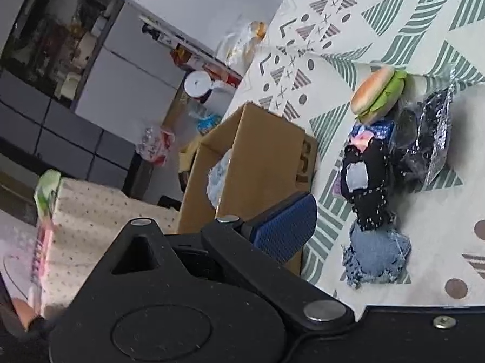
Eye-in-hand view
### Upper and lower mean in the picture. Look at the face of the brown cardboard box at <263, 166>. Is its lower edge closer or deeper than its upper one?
closer

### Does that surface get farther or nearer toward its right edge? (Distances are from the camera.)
farther

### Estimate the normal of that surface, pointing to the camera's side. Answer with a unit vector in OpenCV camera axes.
x=0.36, y=-0.26, z=-0.90

